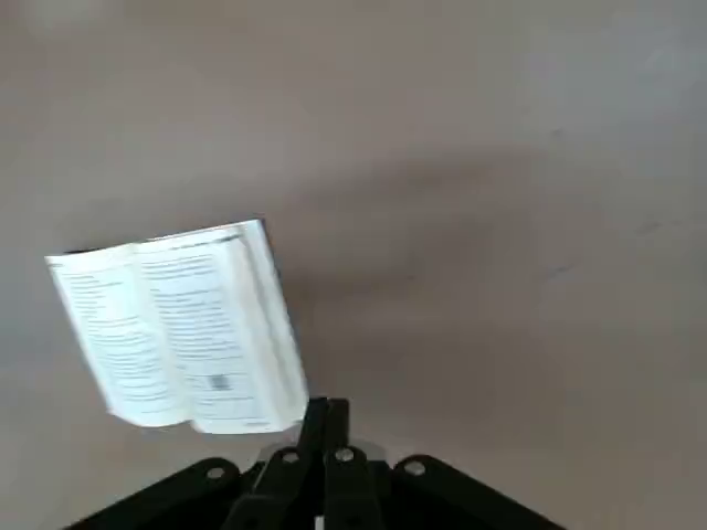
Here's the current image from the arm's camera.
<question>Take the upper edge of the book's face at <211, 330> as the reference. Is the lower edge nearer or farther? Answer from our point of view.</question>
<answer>Farther.</answer>
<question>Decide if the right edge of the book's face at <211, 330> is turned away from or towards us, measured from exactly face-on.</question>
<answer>Towards us.</answer>
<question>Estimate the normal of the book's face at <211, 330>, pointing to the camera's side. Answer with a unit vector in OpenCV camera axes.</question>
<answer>[-0.32, 0.28, -0.90]</answer>
